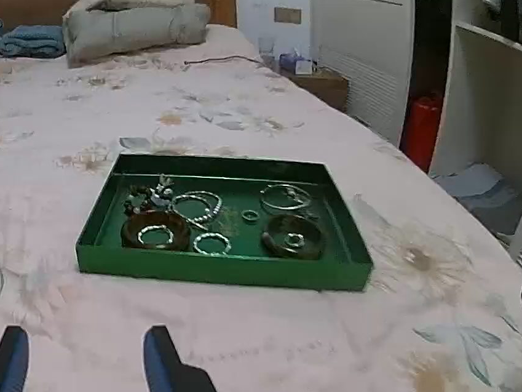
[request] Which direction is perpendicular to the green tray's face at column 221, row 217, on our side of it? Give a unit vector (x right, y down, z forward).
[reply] x=0.13, y=-0.86, z=-0.49
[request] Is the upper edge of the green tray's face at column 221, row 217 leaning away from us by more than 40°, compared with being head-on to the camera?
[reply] yes
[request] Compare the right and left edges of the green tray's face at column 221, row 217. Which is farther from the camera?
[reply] right
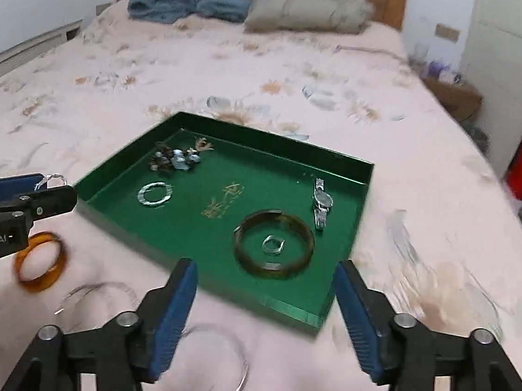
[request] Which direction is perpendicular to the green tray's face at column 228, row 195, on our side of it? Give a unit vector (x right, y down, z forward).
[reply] x=0.04, y=-0.74, z=-0.68
